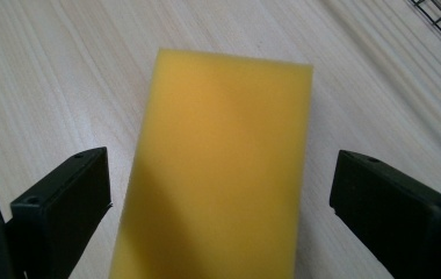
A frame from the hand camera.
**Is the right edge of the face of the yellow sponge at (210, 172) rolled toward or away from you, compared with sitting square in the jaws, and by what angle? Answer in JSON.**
{"direction": "toward", "degrees": 6}

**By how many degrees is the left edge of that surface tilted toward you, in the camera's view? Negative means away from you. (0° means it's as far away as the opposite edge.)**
-2

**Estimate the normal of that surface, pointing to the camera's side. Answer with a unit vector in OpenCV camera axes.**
(0.01, -0.19, -0.98)

